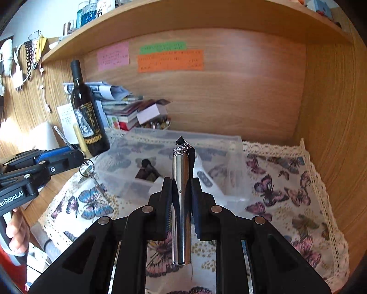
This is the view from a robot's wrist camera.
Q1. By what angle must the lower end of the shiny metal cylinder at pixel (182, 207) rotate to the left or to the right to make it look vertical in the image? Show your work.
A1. Ends: lower (182, 265); upper (181, 149)
Result: Turn it 1° left

